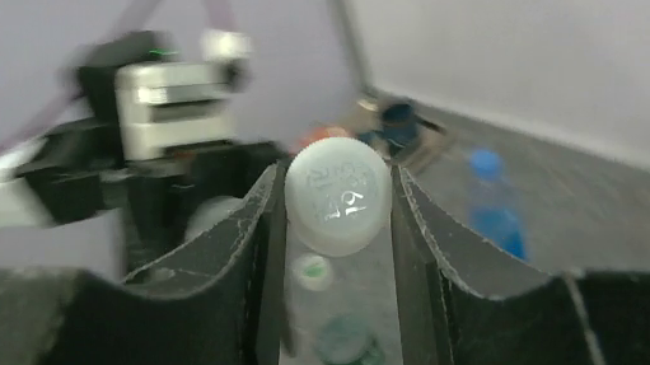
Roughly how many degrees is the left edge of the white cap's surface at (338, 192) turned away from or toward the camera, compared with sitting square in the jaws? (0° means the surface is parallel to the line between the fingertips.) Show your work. Normal (right, down, forward): x=0.02, y=0.00, z=-1.00
Line between the fingertips: x=1.00, y=0.00, z=-0.04
Result: toward by 4 degrees
